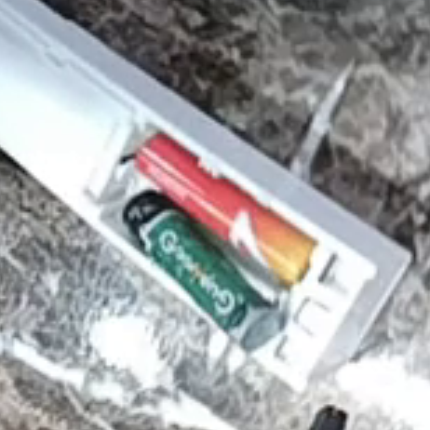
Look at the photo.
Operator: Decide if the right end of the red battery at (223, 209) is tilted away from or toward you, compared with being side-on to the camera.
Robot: toward
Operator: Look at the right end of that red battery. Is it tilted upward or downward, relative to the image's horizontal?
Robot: down
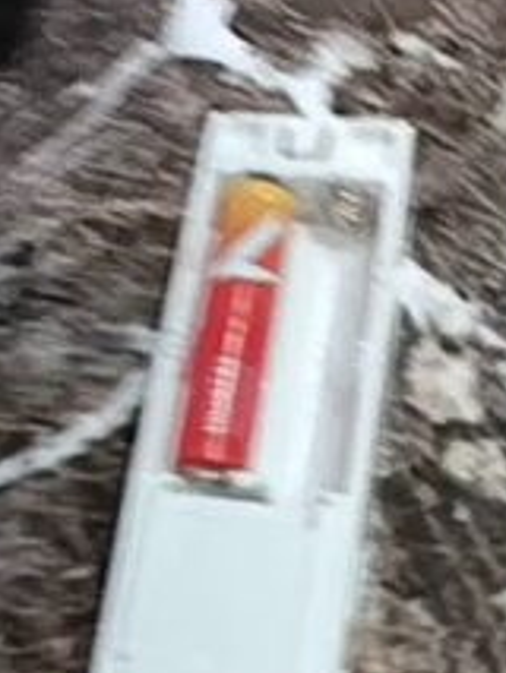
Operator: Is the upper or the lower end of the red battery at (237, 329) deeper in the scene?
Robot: upper
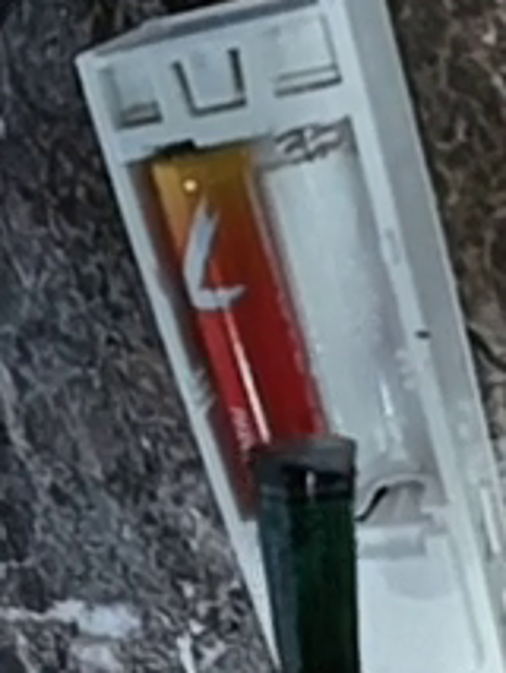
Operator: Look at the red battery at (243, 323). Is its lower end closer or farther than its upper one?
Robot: farther
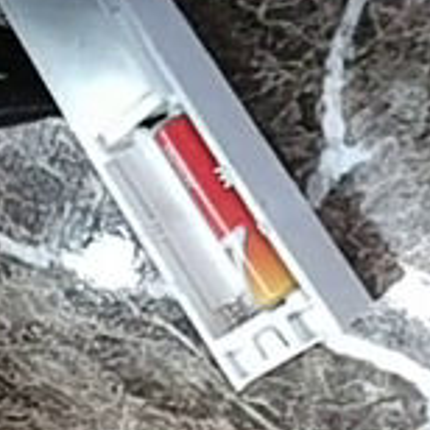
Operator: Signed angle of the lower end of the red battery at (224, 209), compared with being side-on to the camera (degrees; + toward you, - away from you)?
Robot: 3
